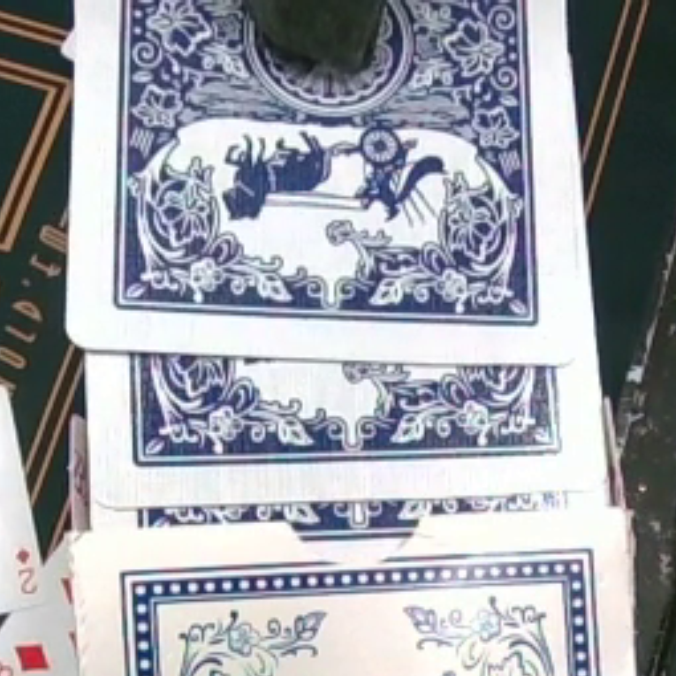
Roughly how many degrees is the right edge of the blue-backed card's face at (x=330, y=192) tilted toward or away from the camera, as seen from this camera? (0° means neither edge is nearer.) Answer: 2° away
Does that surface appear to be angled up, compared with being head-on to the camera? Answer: yes
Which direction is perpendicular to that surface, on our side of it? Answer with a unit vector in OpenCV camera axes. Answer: [0.04, -0.40, -0.92]
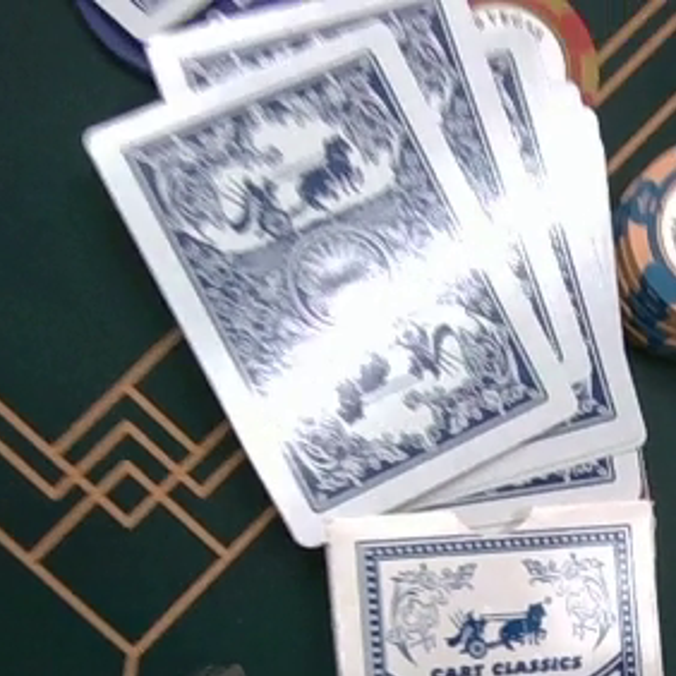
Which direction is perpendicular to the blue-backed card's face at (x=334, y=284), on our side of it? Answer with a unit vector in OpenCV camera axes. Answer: [-0.01, -0.26, -0.96]
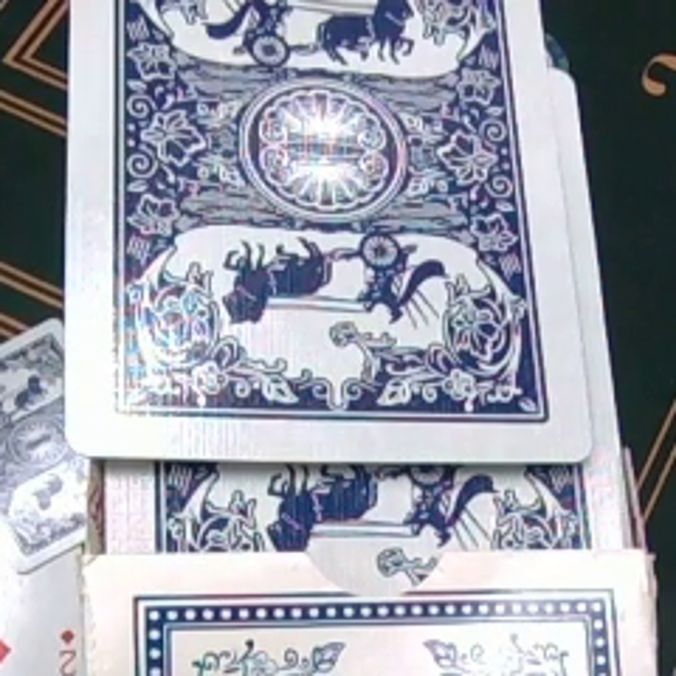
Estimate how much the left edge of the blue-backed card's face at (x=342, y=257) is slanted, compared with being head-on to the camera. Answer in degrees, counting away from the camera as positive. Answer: -6
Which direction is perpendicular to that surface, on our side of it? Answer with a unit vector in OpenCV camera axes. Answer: [0.08, -0.52, -0.85]
